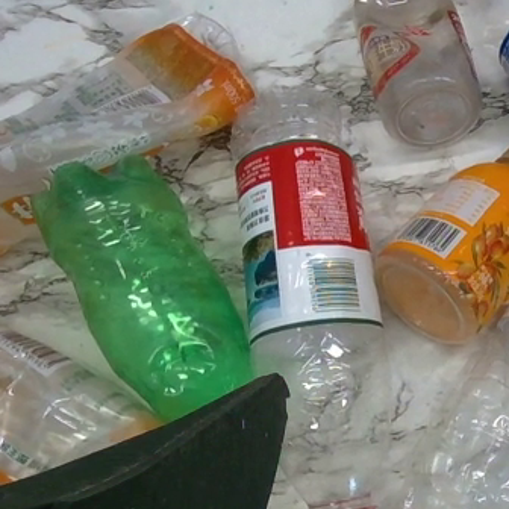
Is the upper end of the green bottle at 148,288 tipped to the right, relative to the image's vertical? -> No
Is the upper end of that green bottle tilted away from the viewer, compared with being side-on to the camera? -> Yes
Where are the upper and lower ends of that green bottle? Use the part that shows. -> 83,160 and 207,403
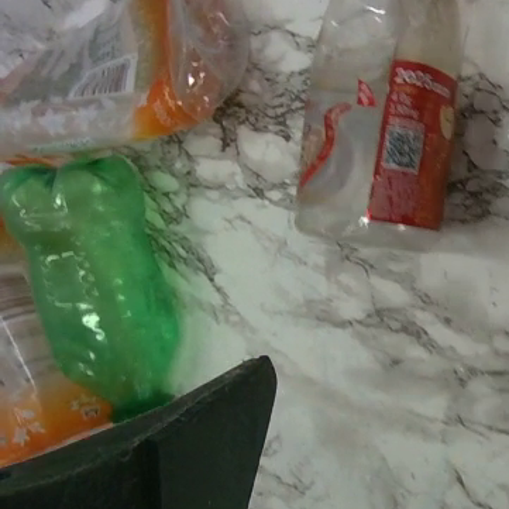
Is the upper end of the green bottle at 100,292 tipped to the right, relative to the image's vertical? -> No
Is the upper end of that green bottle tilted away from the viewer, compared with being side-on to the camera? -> No
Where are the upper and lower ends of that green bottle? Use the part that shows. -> 59,161 and 140,414
